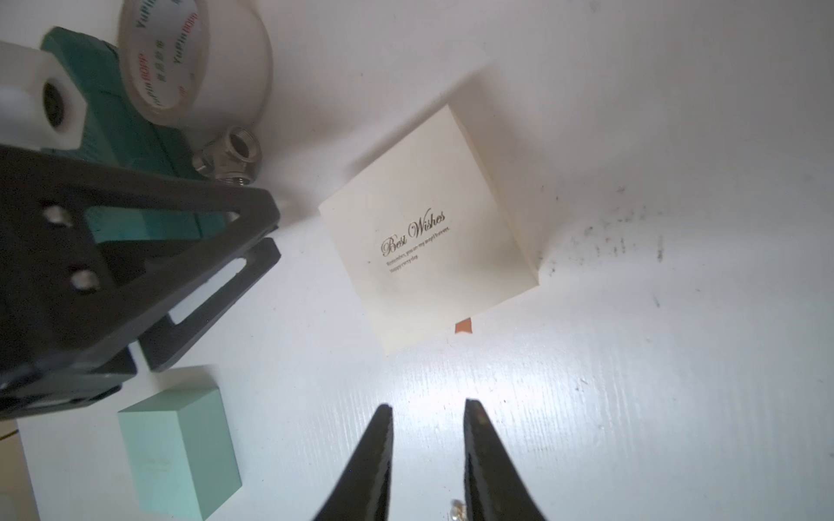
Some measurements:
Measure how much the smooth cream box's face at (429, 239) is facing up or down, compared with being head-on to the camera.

5 degrees down

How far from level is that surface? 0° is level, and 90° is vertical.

1 degree

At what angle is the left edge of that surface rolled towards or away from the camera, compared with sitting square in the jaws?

18 degrees away from the camera

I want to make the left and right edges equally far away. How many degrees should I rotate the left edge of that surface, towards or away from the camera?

turn it 16 degrees towards the camera

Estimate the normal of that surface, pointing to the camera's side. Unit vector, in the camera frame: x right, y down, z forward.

x=-0.32, y=0.14, z=-0.94

